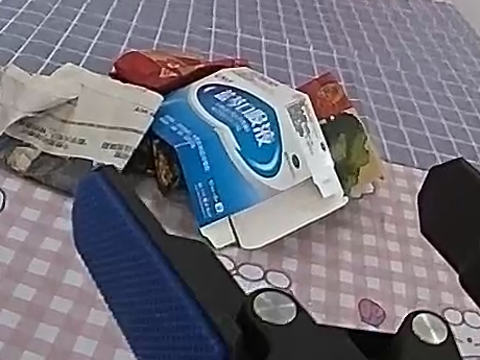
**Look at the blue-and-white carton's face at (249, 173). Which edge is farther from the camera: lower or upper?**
the upper edge

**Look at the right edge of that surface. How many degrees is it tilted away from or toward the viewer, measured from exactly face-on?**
21° away from the viewer

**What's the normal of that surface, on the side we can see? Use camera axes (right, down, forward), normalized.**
x=0.34, y=-0.14, z=-0.93

